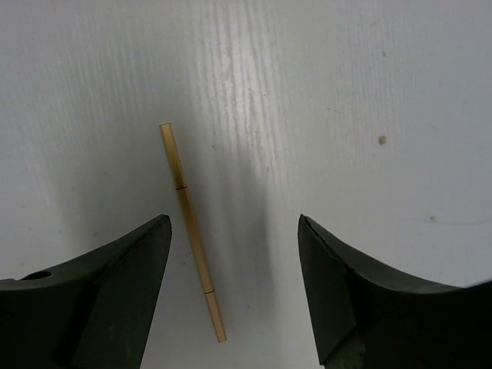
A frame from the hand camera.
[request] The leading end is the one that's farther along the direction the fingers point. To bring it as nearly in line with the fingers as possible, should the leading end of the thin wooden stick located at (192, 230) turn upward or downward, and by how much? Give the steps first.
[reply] Ends: upper (164, 123); lower (223, 341)
Axis, lower to upper (right, down, forward): [-0.21, -0.96, -0.18]
Fingers: [0.01, -0.77, 0.64]
Result: Turn it downward by 51 degrees.
